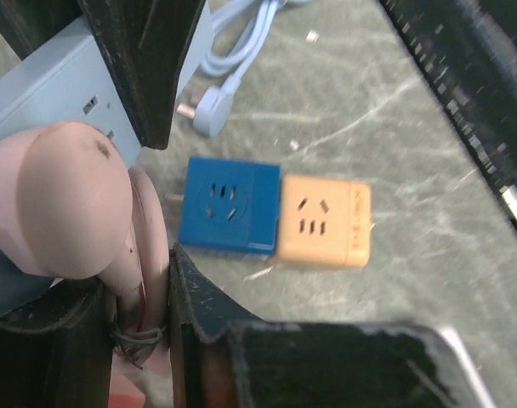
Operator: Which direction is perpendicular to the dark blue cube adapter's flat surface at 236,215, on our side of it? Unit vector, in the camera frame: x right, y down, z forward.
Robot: [0.12, -0.24, -0.96]
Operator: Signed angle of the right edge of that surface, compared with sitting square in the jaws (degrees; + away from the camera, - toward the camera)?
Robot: -7
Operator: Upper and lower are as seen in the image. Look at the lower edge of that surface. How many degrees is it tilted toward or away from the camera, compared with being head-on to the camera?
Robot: Toward the camera by 12 deg
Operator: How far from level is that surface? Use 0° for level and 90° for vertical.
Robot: 8 deg
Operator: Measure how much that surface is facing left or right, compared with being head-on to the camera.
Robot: Right by 4 deg
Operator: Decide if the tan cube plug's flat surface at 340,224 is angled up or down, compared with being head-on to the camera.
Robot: Up
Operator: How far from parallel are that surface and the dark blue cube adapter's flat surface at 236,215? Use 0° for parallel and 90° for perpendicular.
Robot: 3 deg
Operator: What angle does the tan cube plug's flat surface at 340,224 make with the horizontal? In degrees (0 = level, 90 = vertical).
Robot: 5 deg
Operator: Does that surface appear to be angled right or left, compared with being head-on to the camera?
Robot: Right
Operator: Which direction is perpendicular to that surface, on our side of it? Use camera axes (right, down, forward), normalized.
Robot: [0.17, -0.22, -0.96]
